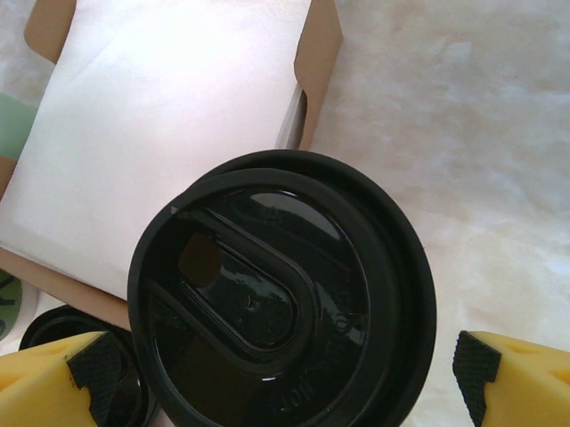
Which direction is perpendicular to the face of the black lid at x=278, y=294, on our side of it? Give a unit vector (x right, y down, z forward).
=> x=-0.34, y=-0.16, z=-0.92
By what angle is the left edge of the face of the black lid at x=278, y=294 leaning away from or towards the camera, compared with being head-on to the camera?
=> away from the camera by 21°
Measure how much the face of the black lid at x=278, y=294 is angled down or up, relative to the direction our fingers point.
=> up by 35°
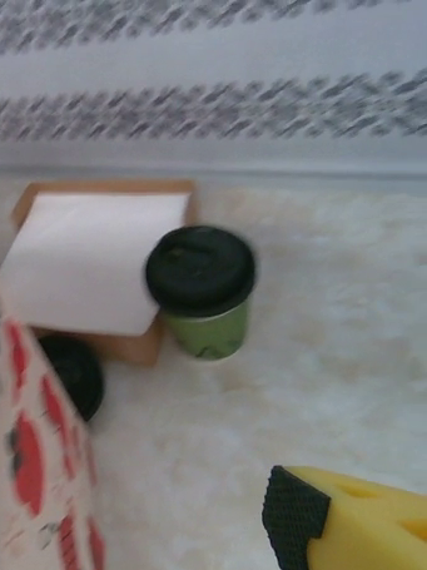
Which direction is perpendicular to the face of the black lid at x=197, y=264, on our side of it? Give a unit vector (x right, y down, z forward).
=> x=-0.11, y=-0.59, z=-0.80
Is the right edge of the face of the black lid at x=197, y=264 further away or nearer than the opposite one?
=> nearer
